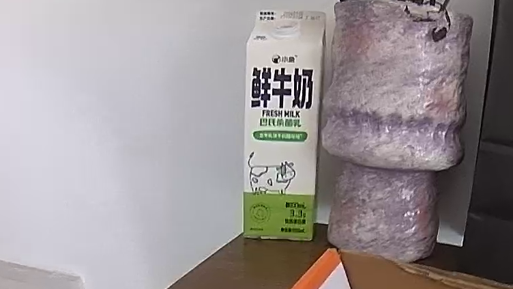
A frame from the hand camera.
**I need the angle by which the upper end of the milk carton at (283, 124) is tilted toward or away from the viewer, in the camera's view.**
6 deg toward the viewer

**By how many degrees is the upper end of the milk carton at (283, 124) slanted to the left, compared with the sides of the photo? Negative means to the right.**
-4

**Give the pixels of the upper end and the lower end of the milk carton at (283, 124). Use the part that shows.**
(293, 10) and (276, 238)

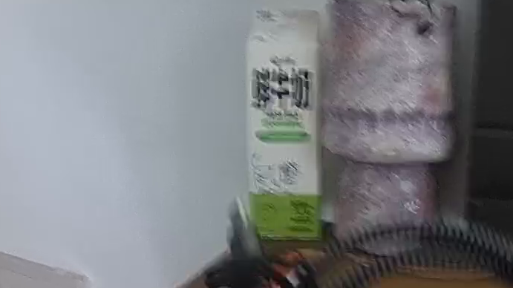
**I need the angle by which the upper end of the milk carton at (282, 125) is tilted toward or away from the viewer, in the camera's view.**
6 deg toward the viewer

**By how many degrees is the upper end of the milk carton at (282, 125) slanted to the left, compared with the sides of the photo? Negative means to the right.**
1

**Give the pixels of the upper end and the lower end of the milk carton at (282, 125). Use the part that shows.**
(282, 10) and (286, 239)

